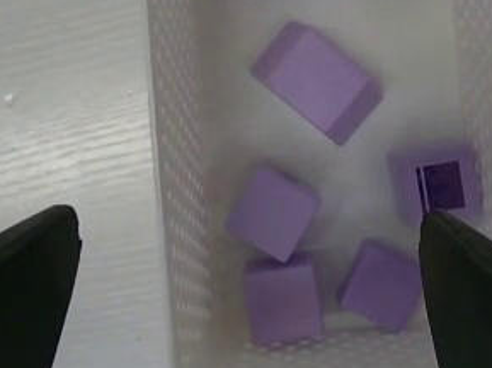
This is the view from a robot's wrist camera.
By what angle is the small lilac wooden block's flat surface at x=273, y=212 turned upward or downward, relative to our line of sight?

5 deg downward

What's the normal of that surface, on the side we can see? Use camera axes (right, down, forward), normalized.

x=-0.13, y=0.05, z=-0.99

